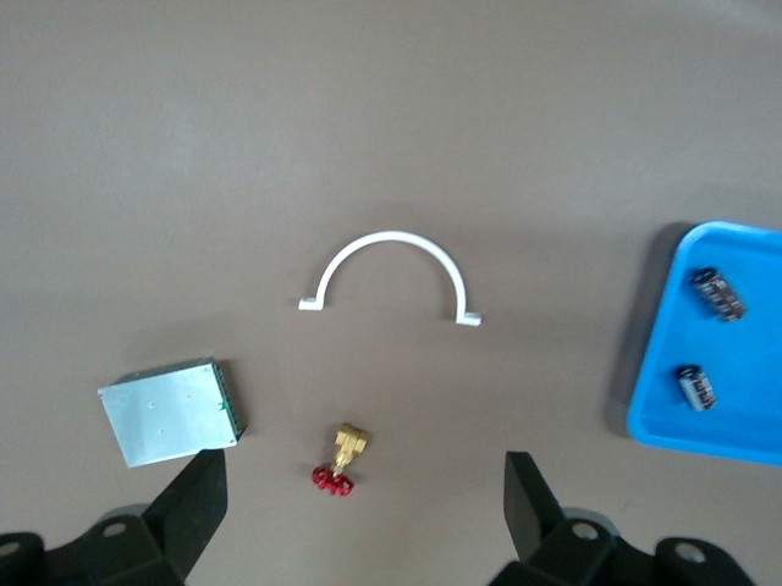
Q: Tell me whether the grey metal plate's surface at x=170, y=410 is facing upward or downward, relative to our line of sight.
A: down
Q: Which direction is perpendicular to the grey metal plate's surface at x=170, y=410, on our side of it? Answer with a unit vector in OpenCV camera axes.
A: (0.01, 0.19, -0.98)
